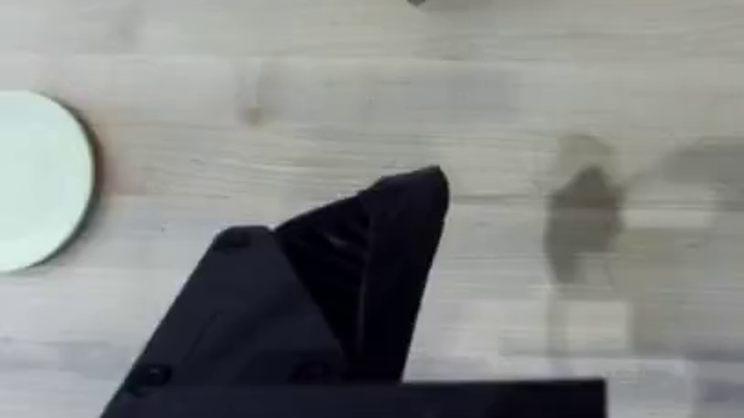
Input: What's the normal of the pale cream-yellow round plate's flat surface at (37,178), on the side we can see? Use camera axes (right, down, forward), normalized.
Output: [-0.38, 0.01, -0.92]
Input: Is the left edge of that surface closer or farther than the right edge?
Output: farther
